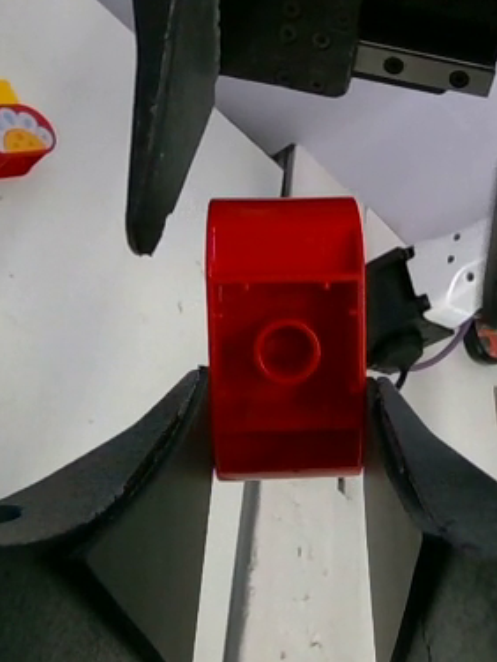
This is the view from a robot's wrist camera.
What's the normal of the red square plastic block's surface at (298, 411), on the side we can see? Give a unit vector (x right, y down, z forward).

[-0.04, 0.18, -0.98]

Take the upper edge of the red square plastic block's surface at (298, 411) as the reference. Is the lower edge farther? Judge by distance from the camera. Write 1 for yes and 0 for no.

1

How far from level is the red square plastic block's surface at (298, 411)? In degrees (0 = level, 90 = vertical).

61°.

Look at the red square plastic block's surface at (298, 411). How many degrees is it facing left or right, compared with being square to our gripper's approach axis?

Right by 5°.

